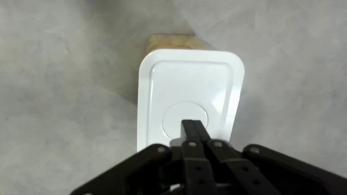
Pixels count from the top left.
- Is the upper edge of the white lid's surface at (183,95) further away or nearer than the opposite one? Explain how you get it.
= Normal (right, down, forward): x=0.10, y=0.37, z=-0.92
Result: nearer
